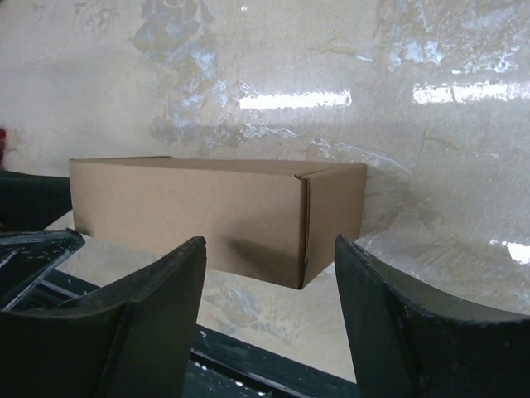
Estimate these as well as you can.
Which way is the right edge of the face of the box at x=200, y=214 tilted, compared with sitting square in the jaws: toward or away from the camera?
Toward
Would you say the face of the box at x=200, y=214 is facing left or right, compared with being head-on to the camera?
Left
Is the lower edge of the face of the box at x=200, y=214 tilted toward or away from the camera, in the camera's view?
Away
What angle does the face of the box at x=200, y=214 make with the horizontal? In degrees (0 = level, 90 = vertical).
1 deg
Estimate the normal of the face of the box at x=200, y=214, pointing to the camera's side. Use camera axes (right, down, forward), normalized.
[-0.54, 0.14, -0.83]
